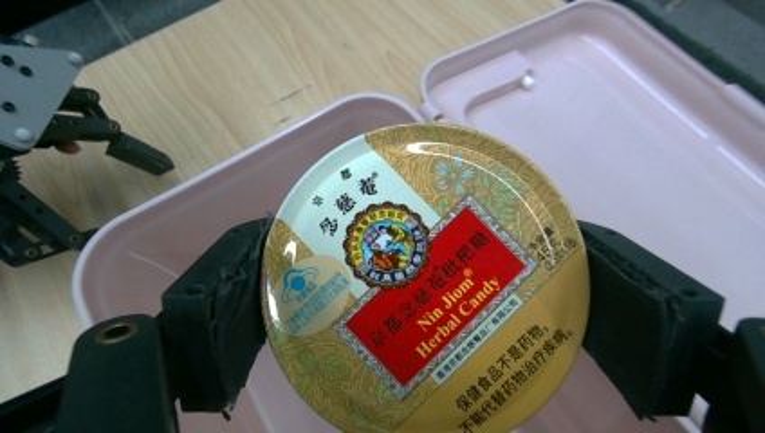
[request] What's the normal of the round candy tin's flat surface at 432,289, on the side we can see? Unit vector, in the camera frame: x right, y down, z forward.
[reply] (0.00, -0.09, -1.00)
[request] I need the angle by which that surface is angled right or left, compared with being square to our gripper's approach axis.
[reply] 0°
